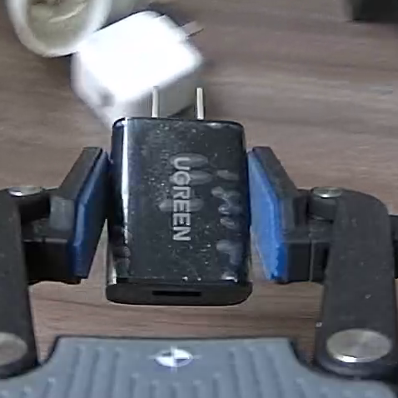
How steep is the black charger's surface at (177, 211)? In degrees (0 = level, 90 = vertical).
12 degrees
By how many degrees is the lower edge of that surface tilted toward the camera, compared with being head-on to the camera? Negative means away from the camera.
19
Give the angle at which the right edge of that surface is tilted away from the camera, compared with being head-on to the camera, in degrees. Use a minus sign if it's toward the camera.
3
